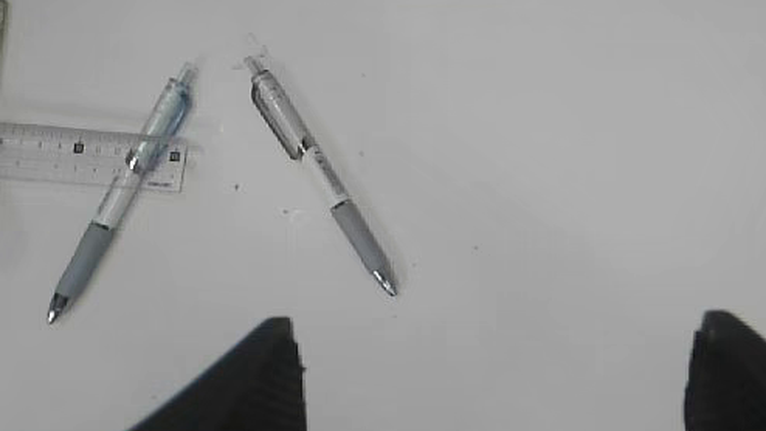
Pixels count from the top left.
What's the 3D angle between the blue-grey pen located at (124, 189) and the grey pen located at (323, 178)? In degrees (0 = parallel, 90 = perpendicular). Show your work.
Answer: Ends: lower (49, 323); upper (194, 66)
Axis, upper to lower (right, down, forward): x=-0.44, y=0.90, z=-0.03
Other ends: upper (244, 58); lower (398, 293)
Other axis, lower to upper: x=-0.54, y=-0.83, z=0.16
Result: 60°
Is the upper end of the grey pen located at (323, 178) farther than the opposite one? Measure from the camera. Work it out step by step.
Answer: Ends: upper (244, 58); lower (398, 293)
Axis, lower to upper (right, down, forward): x=-0.54, y=-0.83, z=0.16
Result: Yep
